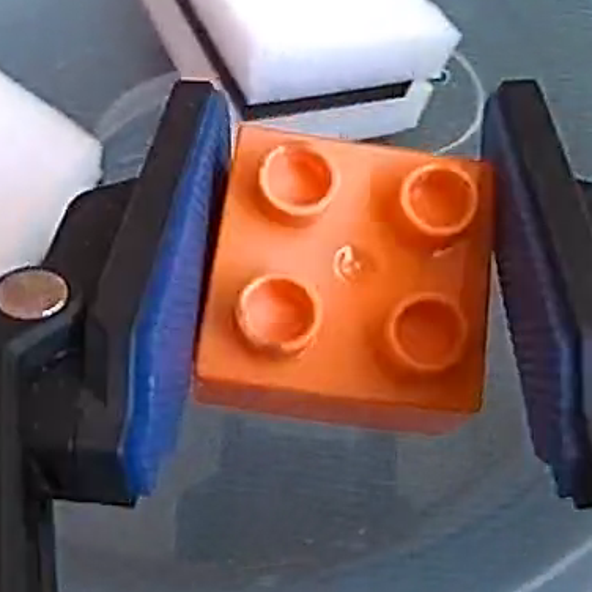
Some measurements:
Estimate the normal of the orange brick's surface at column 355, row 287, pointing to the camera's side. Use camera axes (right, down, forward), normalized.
[0.06, -0.12, -0.99]
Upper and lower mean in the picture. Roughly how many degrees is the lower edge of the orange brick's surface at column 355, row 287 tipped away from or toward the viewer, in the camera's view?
toward by 7 degrees
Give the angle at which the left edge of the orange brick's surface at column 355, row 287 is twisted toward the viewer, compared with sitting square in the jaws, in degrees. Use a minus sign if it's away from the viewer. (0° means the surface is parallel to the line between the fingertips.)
6
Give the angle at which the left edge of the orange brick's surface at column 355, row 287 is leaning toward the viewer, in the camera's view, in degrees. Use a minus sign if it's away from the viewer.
7
